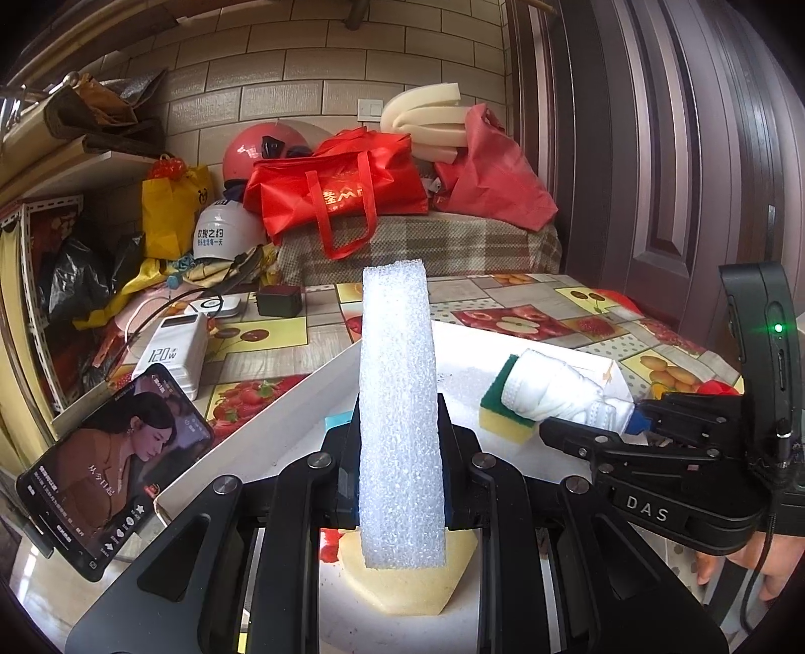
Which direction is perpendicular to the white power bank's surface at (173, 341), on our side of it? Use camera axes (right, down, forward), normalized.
x=0.05, y=-0.91, z=-0.41
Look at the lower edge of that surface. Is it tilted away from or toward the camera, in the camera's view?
toward
